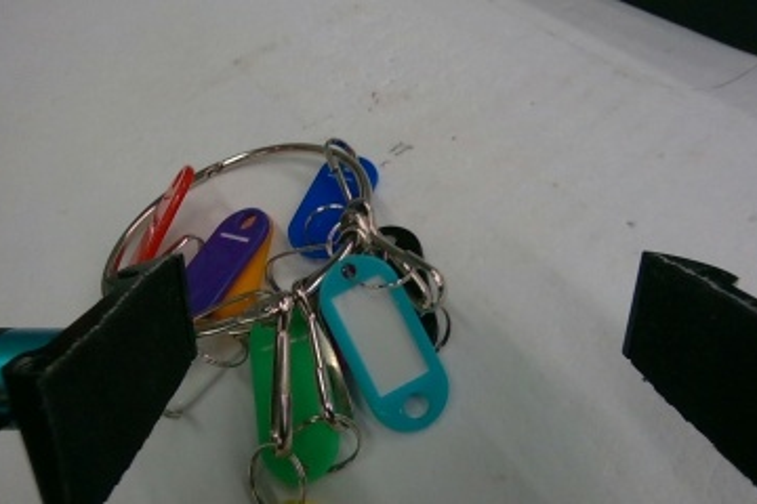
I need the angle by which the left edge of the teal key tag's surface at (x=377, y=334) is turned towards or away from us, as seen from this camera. 4° towards us
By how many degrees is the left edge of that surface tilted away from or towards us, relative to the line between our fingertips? 1° towards us
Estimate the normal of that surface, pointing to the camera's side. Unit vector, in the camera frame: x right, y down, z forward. x=0.07, y=-0.25, z=-0.97
